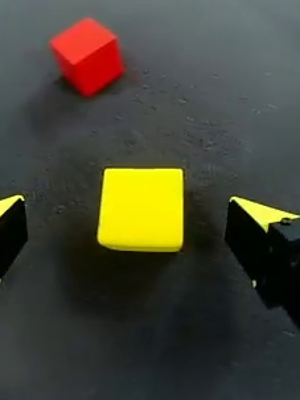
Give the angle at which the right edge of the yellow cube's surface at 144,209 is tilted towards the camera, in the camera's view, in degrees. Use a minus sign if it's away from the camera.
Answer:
3
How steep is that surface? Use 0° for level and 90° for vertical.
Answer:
1°
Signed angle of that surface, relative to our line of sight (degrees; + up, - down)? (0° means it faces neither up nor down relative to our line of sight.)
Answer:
13
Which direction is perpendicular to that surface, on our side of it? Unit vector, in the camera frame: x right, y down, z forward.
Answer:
x=-0.04, y=-0.25, z=-0.97
